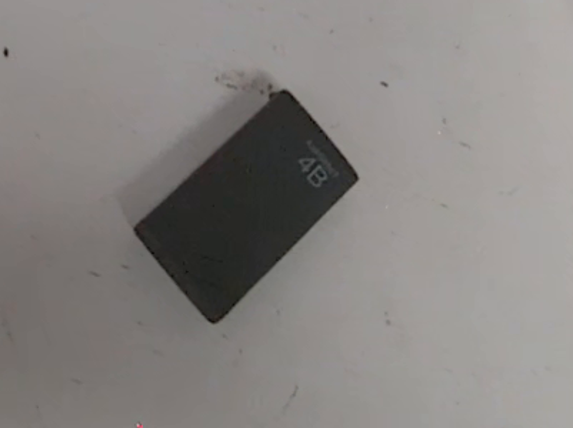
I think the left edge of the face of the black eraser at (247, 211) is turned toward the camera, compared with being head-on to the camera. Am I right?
Yep.

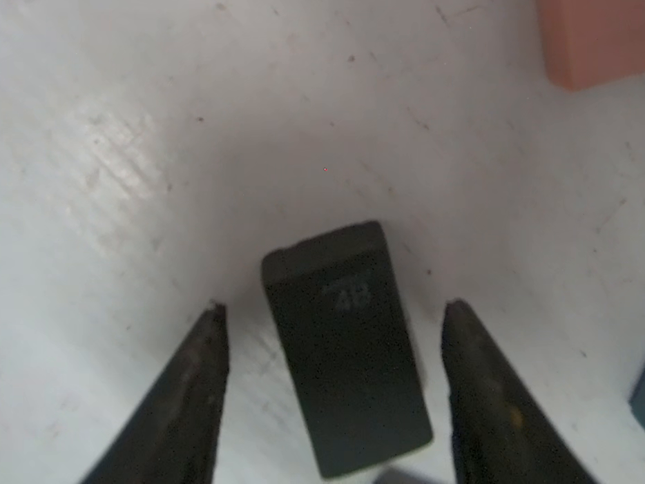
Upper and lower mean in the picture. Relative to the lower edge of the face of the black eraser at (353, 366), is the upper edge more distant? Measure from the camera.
Nope.

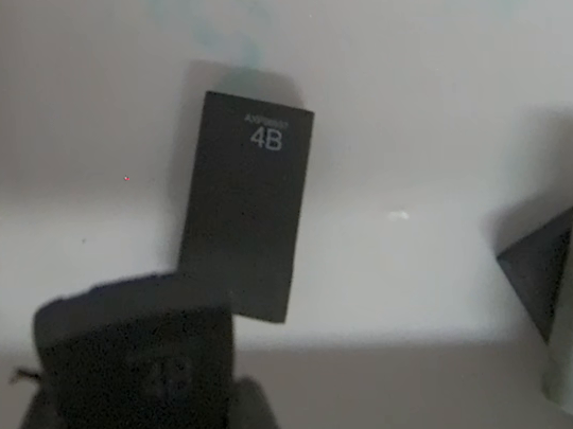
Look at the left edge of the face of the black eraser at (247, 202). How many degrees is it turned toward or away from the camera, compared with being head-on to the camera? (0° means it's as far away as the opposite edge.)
7 degrees toward the camera.

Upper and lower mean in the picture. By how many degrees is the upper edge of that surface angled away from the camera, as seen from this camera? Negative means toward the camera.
-6

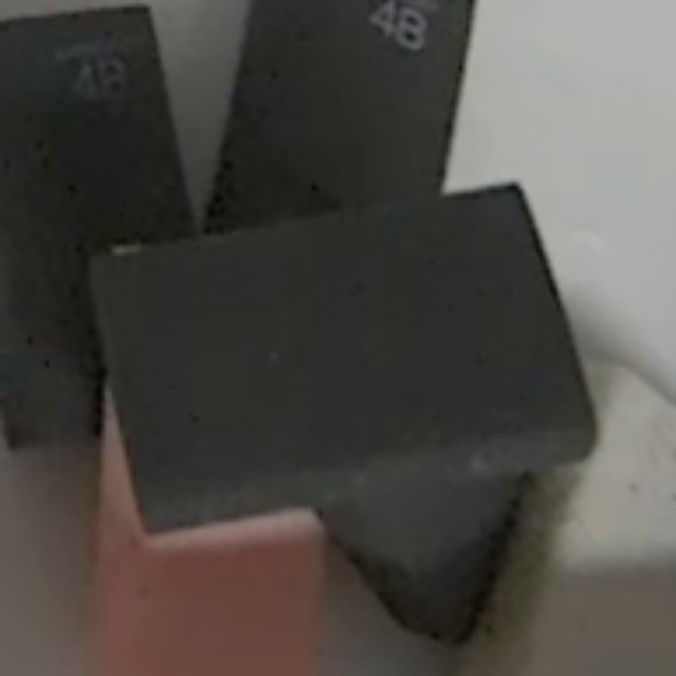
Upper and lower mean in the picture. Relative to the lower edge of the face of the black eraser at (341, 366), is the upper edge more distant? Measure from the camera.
Yep.

